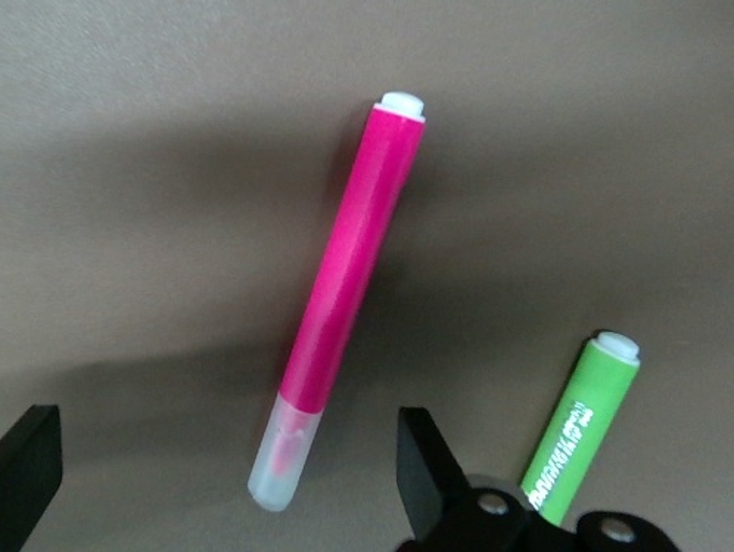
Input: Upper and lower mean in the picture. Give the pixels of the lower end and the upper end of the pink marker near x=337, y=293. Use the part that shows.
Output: x=264, y=508 and x=404, y=93
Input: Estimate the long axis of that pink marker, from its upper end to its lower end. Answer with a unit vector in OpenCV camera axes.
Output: [-0.32, 0.90, 0.28]
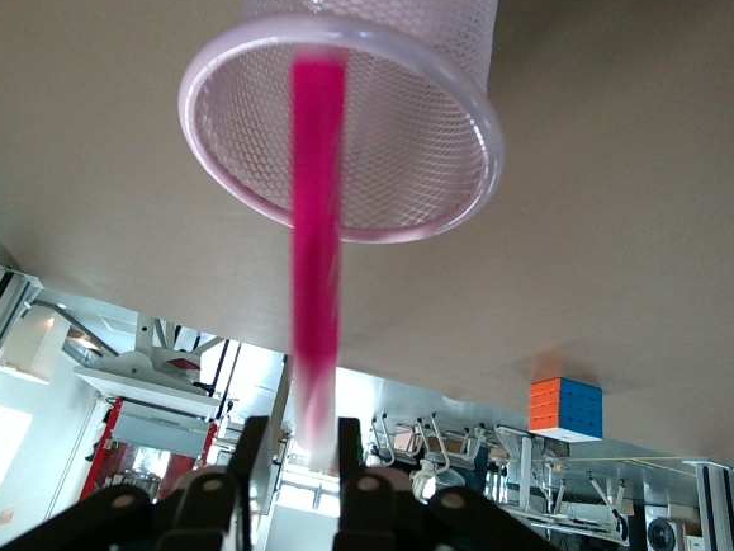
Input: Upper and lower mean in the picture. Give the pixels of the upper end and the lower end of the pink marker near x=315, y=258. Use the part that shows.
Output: x=317, y=49 and x=314, y=467
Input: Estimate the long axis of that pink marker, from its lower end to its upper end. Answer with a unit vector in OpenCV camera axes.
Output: [0.05, -0.91, -0.40]
